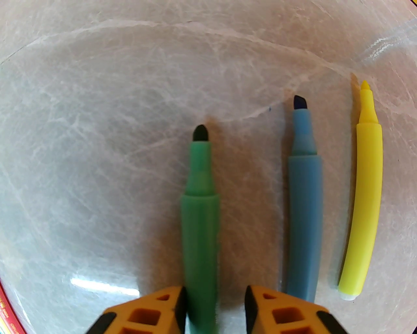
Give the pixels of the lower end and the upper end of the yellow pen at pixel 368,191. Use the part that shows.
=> 345,299 and 363,80
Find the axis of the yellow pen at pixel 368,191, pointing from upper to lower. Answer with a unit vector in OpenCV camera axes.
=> x=-0.05, y=1.00, z=-0.01
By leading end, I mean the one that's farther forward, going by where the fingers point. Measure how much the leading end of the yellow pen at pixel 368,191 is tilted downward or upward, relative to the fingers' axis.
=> Upward by 65 deg.
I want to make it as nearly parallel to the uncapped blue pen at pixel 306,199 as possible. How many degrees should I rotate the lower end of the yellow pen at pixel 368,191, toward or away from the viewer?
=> Turn it away from the viewer by 3 deg.
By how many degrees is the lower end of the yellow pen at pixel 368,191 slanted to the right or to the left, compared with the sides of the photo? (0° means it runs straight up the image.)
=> To the left by 5 deg.
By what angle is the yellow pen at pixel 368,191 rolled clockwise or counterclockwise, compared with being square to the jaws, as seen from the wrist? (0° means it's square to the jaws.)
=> Clockwise by 4 deg.
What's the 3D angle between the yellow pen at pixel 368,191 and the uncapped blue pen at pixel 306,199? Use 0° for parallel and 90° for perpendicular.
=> 7 deg.
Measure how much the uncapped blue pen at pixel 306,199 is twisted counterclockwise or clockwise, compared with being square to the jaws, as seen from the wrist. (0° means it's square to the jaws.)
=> Counterclockwise by 3 deg.
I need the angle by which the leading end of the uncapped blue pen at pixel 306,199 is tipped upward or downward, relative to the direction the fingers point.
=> Upward by 64 deg.
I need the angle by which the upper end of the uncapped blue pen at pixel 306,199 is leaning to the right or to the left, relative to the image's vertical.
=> To the left by 1 deg.
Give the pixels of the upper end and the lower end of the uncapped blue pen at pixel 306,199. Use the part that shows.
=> 296,95 and 299,302
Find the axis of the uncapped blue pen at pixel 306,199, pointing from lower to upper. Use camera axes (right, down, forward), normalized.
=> x=-0.06, y=-1.00, z=0.03
